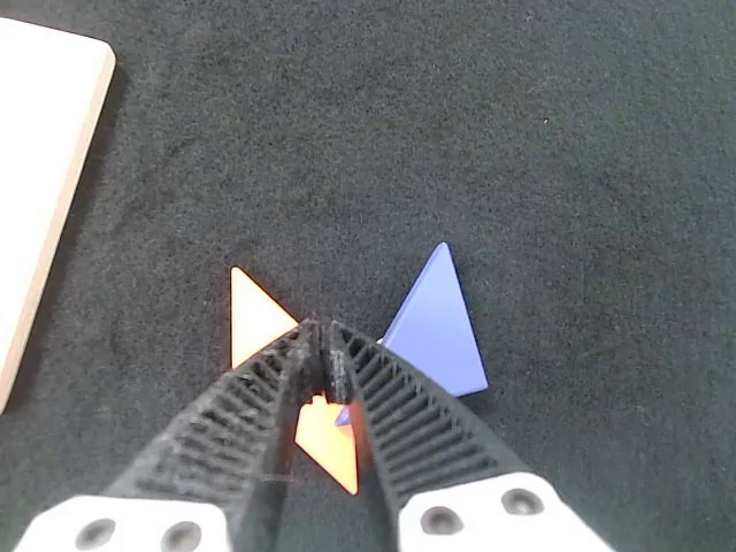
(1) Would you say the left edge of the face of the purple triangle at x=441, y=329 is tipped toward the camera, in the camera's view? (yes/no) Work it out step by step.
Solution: Normal (right, down, forward): (0.17, -0.23, -0.96)
Result: yes
